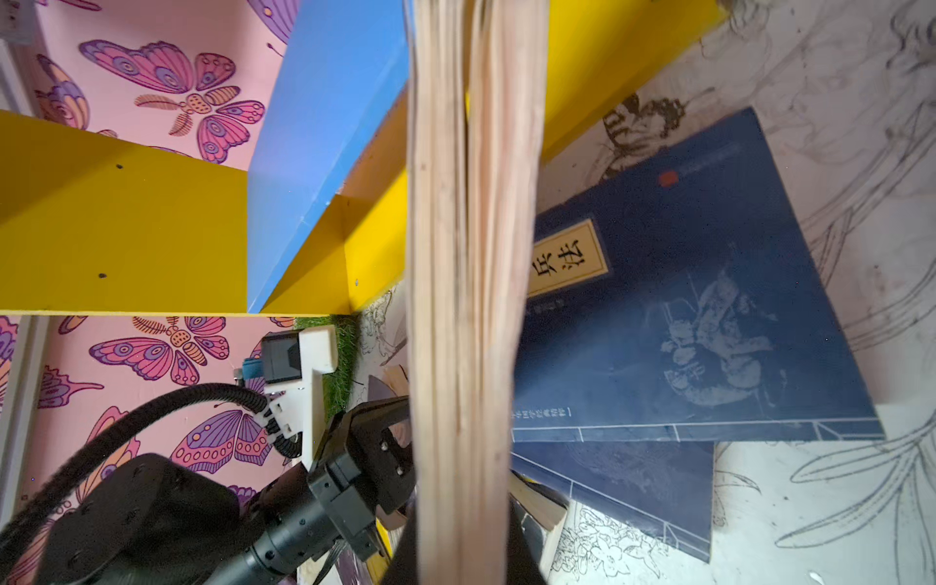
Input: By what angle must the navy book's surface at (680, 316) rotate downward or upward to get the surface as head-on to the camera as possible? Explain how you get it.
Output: Normal (right, down, forward): [-0.59, 0.05, -0.80]
Result: Turn it upward by 6 degrees.
